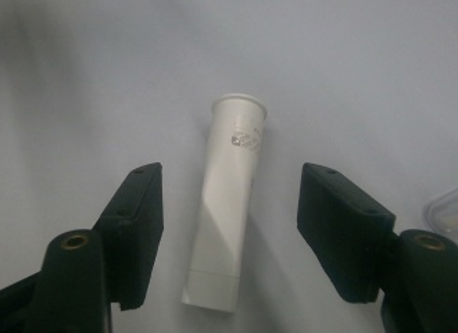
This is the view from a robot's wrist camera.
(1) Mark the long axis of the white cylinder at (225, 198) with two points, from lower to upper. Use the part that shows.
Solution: (207, 307) and (243, 94)
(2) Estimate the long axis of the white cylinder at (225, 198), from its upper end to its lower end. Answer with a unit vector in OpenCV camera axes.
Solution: (-0.15, 0.91, -0.38)
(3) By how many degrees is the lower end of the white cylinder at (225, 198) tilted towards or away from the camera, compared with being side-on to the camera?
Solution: towards the camera by 18°
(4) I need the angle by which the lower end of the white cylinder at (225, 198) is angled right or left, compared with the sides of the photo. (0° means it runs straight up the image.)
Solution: left by 9°
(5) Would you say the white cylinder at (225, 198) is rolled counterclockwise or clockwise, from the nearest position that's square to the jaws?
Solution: clockwise
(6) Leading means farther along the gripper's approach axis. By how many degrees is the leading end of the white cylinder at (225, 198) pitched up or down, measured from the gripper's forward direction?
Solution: up by 51°
